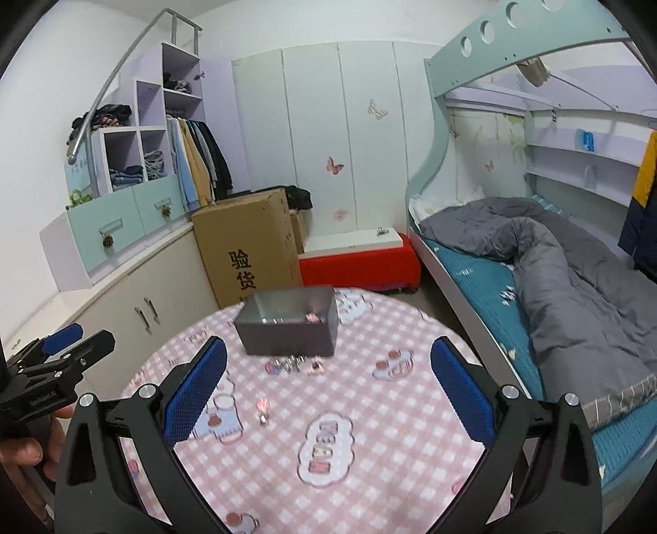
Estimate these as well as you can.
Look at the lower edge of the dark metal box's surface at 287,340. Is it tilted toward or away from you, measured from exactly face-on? away
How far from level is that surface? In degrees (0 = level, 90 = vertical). 89 degrees
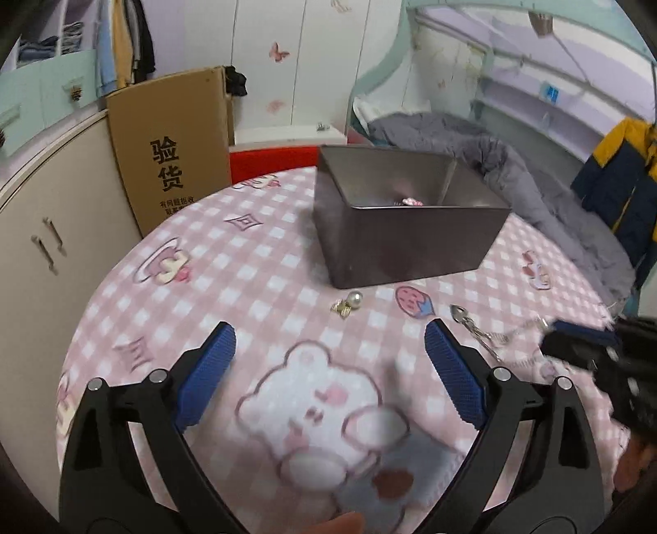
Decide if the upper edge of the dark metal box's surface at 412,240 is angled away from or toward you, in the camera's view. toward
